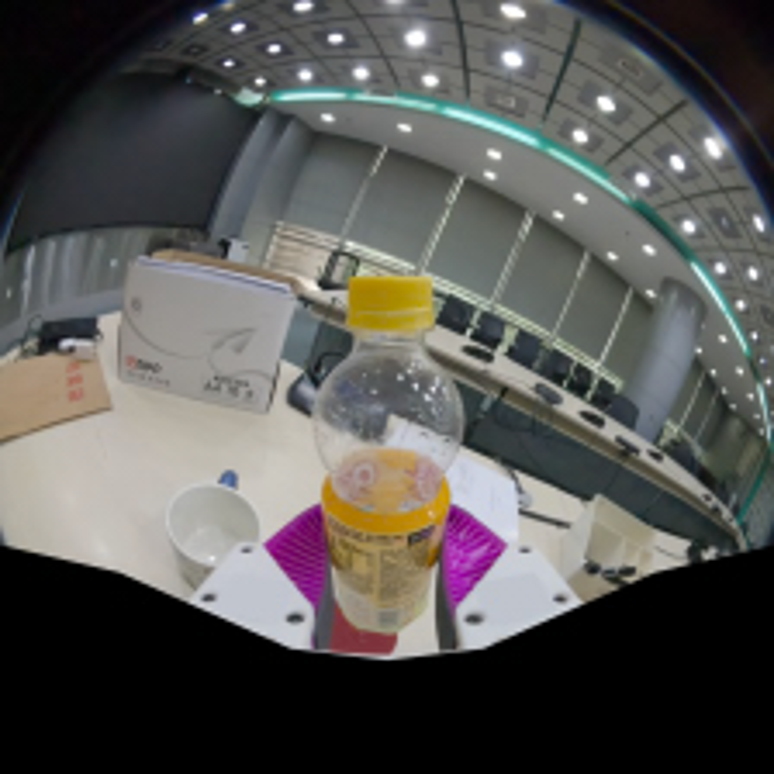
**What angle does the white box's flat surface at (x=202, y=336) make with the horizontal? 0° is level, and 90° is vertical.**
88 degrees

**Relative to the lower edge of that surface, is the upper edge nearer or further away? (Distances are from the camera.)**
Nearer

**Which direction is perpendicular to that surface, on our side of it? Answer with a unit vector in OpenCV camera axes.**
x=0.29, y=0.51, z=-0.81

